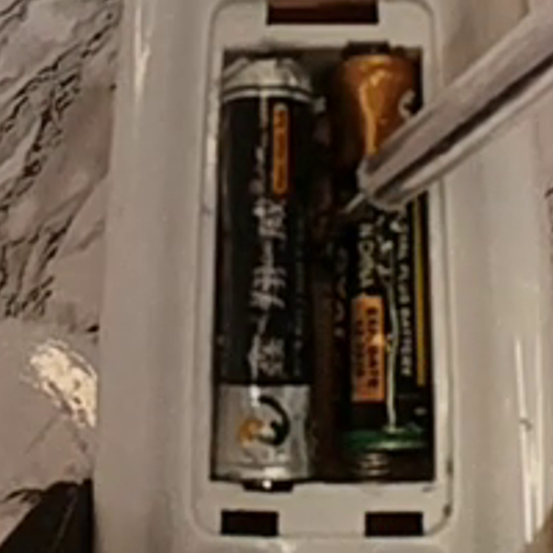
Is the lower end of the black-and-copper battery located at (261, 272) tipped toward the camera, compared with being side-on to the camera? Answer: yes
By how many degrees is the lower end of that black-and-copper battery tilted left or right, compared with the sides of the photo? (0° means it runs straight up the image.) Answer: left by 1 deg
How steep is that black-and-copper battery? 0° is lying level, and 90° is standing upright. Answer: 12 deg
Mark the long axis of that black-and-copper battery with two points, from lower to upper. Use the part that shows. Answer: (257, 487) and (266, 56)
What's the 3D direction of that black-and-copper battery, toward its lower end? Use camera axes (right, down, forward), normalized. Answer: [-0.02, 0.98, -0.18]
